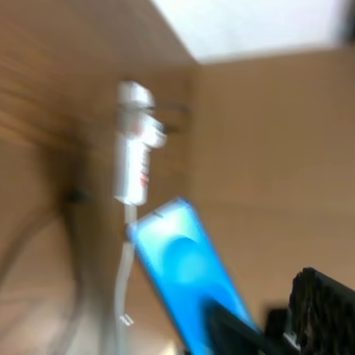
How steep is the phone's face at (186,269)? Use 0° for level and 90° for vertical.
45 degrees.
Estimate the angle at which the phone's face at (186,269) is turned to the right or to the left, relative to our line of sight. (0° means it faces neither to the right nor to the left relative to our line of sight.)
Right by 31 degrees.
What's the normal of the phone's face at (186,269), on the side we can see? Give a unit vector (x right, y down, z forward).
x=0.49, y=-0.31, z=-0.81
